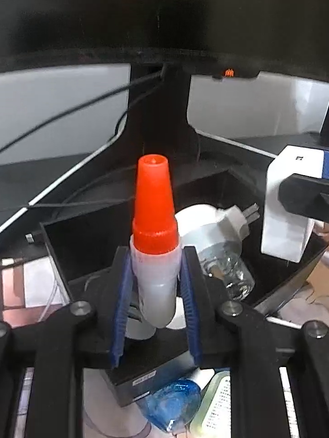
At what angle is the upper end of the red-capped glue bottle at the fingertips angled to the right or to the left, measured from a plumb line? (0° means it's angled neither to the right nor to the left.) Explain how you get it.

Ends: upper (152, 154); lower (157, 327)
Axis, lower to upper (right, down, forward): (-0.01, -0.88, -0.47)
Up: (0.09, -0.75, -0.66)
Result: to the left by 7 deg

